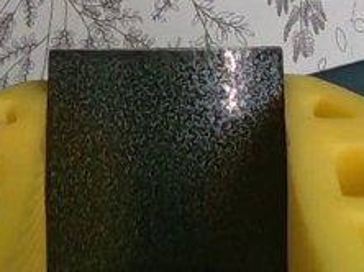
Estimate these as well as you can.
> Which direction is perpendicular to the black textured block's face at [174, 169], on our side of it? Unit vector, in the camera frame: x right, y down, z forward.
x=0.06, y=0.15, z=-0.99
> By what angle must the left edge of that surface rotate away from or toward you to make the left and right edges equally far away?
turn it 3° away from me
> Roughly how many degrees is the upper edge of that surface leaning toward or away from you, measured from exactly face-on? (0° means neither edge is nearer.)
11° toward me
